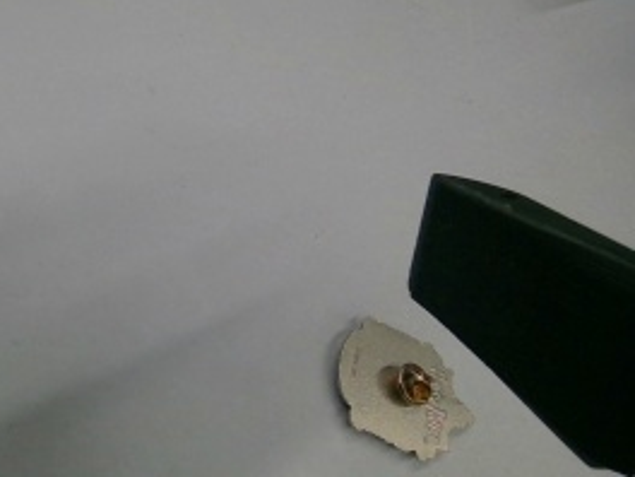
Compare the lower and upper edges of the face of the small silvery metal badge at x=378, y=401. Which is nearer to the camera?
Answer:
lower
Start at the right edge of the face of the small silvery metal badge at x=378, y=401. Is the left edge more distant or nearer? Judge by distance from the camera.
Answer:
nearer
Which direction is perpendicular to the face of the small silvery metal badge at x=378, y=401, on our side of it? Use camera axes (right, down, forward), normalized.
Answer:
(0.47, -0.43, -0.77)
